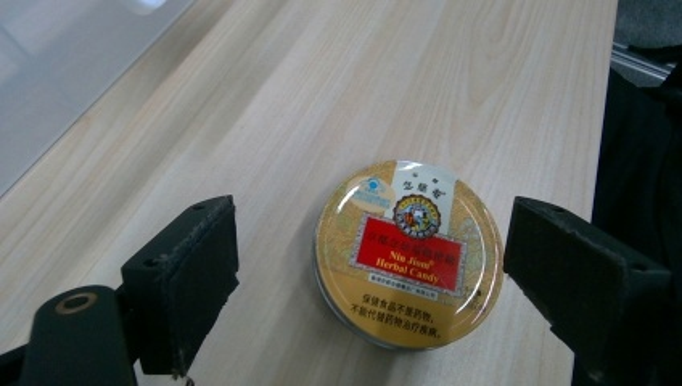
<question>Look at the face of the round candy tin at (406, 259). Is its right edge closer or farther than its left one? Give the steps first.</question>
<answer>Normal (right, down, forward): [0.09, -0.40, -0.91]
Result: Farther.</answer>
